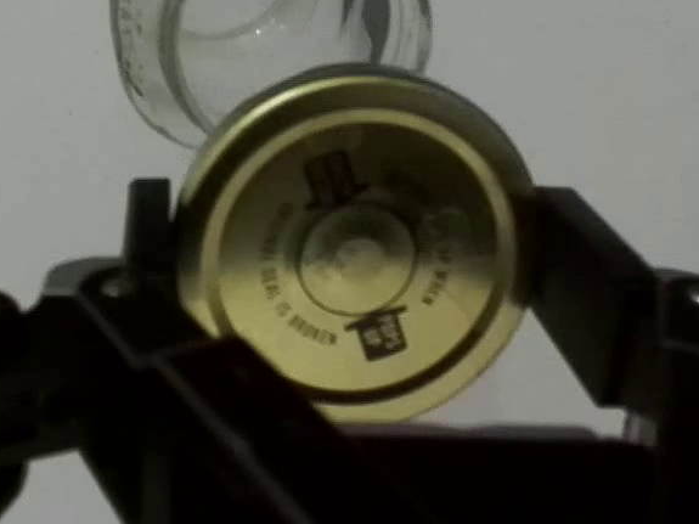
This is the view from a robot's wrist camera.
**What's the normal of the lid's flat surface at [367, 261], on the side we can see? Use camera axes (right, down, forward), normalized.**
[0.20, 0.29, -0.94]

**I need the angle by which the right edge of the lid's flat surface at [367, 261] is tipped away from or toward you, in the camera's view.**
13 deg away from me.

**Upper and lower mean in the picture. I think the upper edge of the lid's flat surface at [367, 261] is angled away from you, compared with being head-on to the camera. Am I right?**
No.

